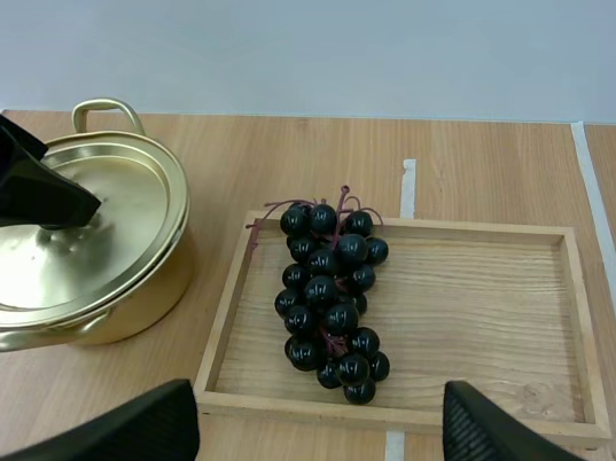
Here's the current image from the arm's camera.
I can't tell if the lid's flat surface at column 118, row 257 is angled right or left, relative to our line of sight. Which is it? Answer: Left
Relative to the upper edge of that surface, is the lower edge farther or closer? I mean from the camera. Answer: Closer
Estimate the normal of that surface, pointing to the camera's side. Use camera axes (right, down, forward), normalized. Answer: (-0.15, -0.63, -0.76)
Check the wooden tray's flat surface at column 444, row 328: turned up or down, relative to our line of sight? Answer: Up
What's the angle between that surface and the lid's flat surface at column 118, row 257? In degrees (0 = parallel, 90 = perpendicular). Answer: 2 degrees
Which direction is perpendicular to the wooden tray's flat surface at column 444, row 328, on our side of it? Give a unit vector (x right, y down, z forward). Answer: (-0.15, -0.60, -0.78)
